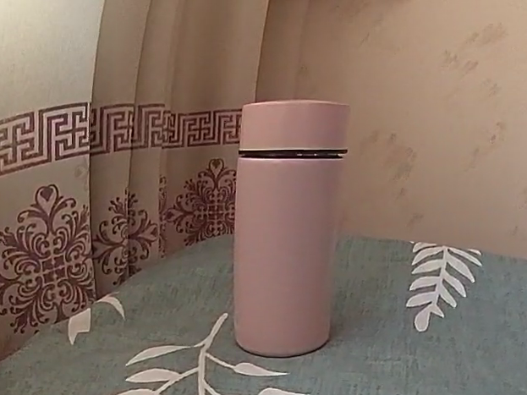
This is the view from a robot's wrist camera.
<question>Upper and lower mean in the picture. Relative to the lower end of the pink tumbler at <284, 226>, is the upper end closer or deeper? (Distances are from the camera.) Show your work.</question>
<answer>Ends: upper <299, 100>; lower <278, 355>
Axis, lower to upper (right, down, forward): x=0.03, y=-0.99, z=-0.16
Result: closer</answer>
